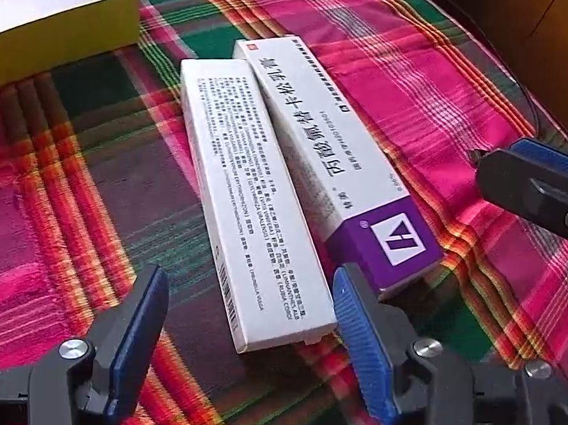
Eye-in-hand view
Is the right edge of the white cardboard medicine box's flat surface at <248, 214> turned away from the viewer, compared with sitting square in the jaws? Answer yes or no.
yes

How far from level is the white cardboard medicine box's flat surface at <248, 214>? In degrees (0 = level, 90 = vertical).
1 deg

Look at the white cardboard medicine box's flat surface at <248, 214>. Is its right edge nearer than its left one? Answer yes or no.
no

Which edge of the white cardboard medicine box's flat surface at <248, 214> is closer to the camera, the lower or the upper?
lower

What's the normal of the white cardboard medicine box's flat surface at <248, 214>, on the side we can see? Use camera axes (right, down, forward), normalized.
[0.25, -0.47, -0.85]

